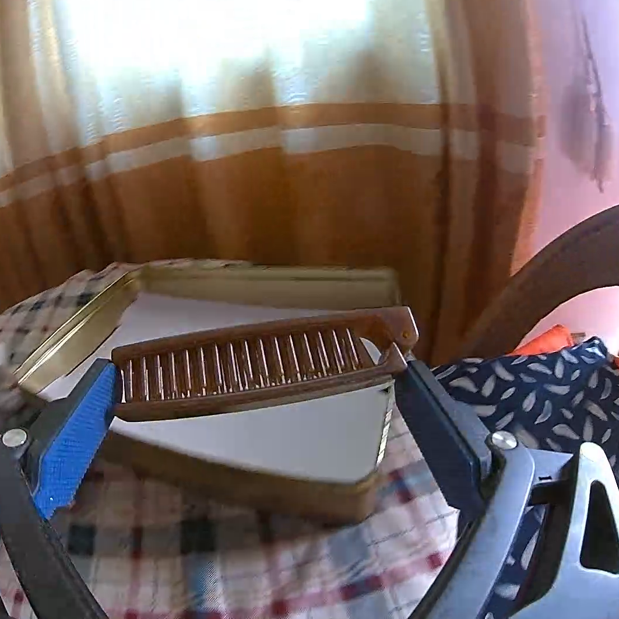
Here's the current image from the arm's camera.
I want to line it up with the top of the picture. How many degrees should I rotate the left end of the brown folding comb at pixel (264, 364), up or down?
turn it up by 10 degrees

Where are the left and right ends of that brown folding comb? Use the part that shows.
(110, 385) and (416, 330)

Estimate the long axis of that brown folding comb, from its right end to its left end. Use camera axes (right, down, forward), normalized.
x=-0.96, y=0.18, z=-0.20

